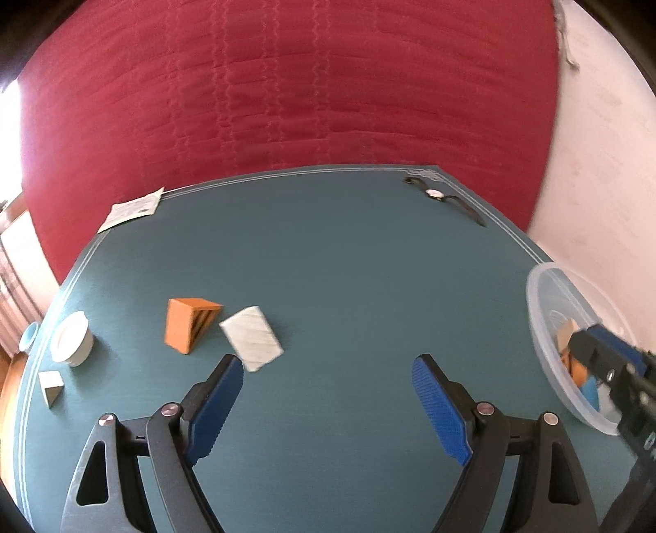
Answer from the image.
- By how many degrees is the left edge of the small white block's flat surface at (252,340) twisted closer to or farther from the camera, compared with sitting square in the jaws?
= closer to the camera by 25°
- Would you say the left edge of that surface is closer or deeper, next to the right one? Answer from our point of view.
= closer
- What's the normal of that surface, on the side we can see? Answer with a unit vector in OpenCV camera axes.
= x=0.42, y=-0.17, z=-0.89
